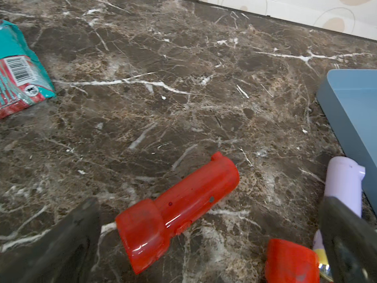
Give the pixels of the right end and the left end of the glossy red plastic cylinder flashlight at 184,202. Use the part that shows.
233,163 and 124,248
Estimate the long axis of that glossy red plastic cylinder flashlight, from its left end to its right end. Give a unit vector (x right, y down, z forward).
[0.80, -0.43, 0.43]
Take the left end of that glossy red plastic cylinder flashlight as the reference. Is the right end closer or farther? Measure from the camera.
farther
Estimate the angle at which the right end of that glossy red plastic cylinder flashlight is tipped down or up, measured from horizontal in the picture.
up by 38 deg
